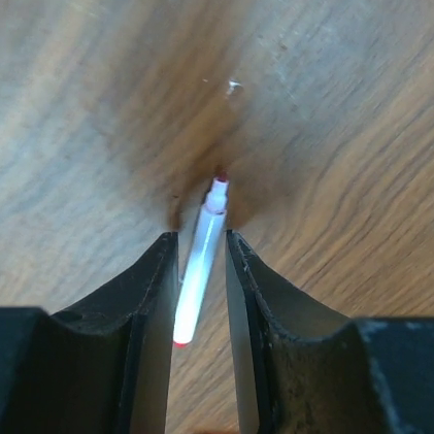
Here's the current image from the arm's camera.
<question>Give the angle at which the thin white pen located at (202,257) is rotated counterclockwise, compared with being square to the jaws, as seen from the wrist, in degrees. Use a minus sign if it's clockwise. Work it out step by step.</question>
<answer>Ends: upper (224,173); lower (178,346)
Axis, lower to upper (right, down, forward): (0.23, -0.85, -0.47)
Fingers: (-0.02, -0.80, 0.59)
Result: -14</answer>
